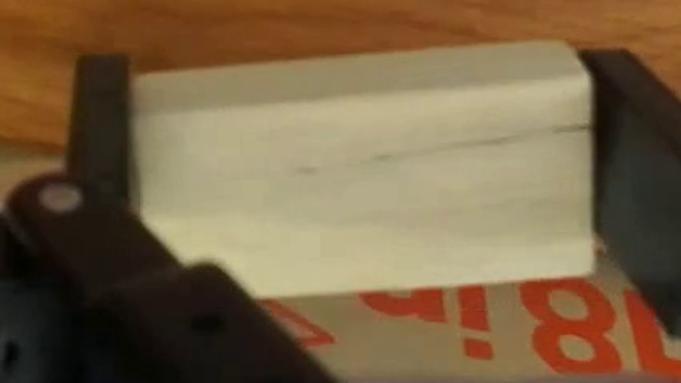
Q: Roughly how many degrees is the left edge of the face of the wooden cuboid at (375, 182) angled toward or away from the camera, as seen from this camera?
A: toward by 10°
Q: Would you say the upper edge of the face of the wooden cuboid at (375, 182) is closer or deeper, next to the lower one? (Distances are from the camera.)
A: closer
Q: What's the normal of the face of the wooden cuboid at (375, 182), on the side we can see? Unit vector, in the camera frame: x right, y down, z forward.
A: (0.13, 0.43, -0.89)
